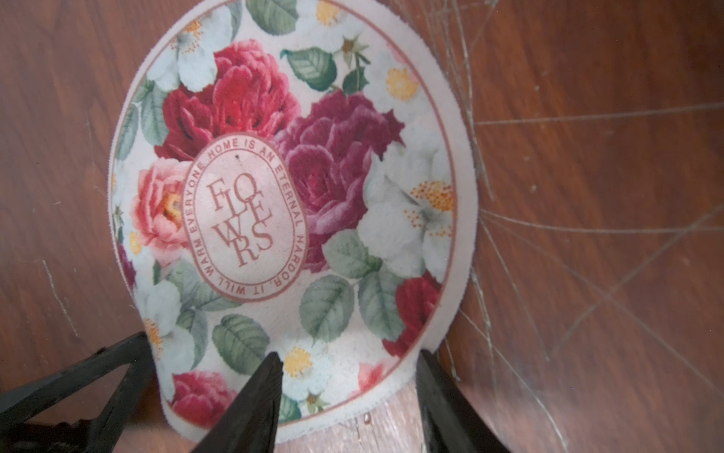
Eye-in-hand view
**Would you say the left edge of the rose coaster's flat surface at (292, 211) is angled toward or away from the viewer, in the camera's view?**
Away.

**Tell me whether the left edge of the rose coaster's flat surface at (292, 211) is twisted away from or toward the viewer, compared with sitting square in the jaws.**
Away.

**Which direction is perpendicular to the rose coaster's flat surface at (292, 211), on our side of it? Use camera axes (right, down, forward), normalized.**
(-0.23, 0.04, -0.97)

